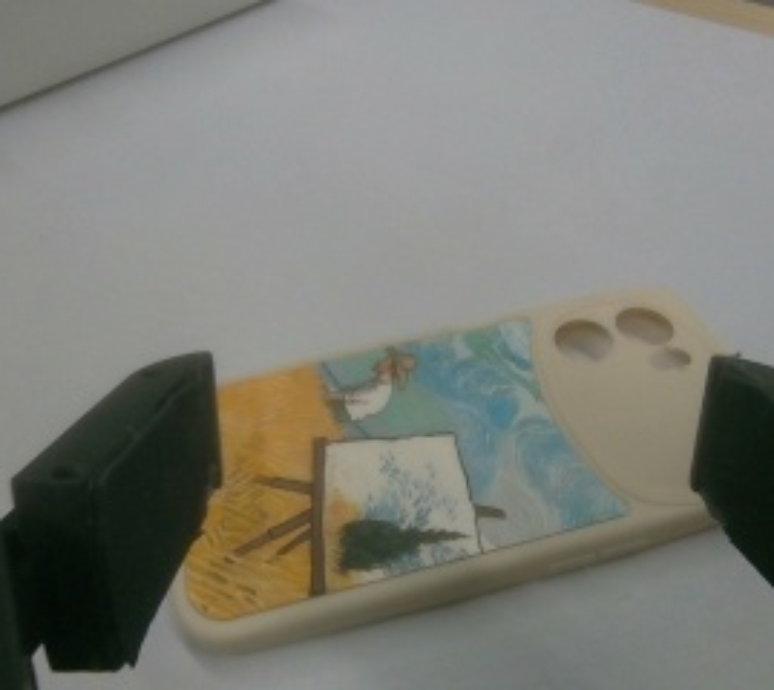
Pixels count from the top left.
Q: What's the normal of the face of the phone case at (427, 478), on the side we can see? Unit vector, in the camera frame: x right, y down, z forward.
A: (-0.06, -0.65, -0.75)
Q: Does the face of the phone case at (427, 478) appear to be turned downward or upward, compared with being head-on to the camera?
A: up
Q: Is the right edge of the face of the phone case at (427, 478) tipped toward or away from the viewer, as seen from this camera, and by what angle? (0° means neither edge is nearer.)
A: 1° toward
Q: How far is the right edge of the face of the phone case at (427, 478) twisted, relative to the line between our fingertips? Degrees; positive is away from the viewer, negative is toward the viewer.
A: -3
